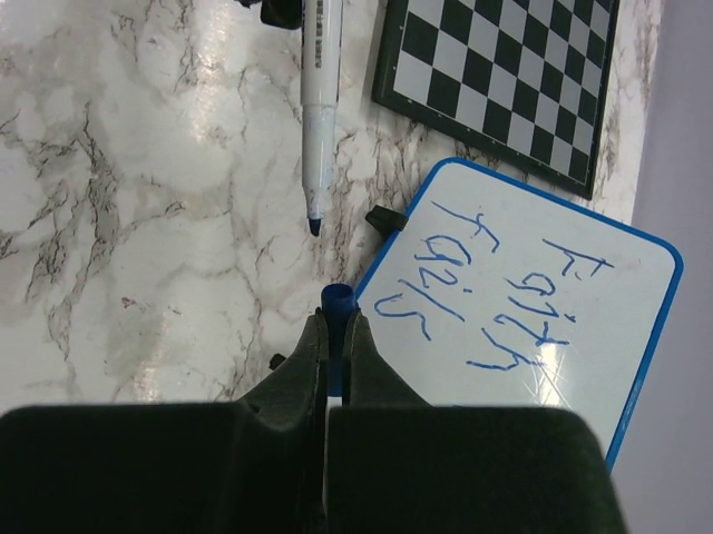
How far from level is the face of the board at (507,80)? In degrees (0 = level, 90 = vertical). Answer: 0°
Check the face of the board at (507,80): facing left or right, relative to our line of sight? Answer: right
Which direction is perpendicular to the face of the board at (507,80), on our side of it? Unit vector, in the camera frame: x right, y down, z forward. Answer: x=0.52, y=0.04, z=-0.85
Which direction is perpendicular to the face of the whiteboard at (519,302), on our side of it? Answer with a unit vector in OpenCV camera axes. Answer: x=-0.09, y=-0.41, z=-0.91
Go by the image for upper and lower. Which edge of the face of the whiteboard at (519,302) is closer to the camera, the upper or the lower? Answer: lower
